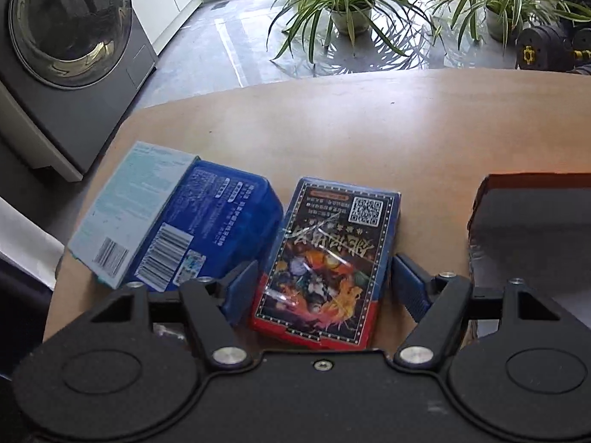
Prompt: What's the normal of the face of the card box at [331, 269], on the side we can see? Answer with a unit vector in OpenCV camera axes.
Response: [-0.22, -0.48, -0.85]

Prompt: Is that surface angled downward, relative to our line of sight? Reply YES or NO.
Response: NO

